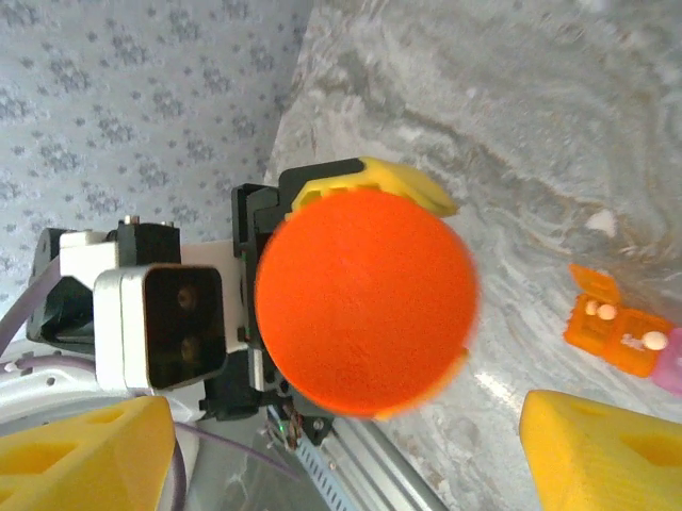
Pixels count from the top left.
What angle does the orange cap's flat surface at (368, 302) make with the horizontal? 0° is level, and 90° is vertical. 34°.
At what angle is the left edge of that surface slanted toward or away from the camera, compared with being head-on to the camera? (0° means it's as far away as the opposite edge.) Away from the camera by 13°.
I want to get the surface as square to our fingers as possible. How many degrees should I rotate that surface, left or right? Turn it right by 18°.
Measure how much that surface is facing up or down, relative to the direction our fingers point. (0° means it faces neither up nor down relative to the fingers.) Up by 29°.
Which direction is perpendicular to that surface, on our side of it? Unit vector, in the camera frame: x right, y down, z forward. x=-0.28, y=-0.05, z=-0.96
